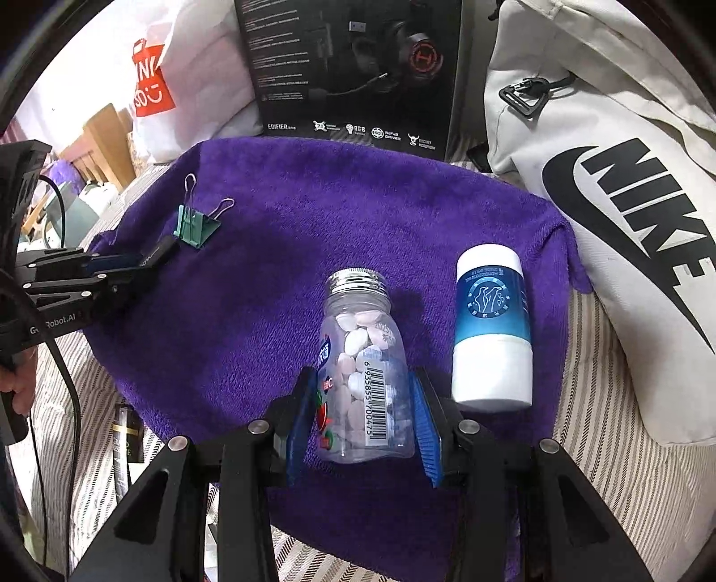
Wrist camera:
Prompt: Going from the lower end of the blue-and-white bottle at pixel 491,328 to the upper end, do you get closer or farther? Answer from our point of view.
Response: Farther.

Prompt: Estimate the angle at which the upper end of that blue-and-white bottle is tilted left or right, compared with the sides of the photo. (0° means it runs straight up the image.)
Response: 2 deg left.

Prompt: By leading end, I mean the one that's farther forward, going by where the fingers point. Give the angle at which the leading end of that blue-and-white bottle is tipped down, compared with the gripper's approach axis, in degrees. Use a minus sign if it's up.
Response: -46

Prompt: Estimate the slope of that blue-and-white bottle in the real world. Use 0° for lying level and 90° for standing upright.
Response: 1 deg.

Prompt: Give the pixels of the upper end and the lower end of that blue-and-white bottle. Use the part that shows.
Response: 485,244 and 490,412

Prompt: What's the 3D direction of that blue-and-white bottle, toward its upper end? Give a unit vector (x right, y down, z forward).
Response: x=0.19, y=-0.84, z=0.51

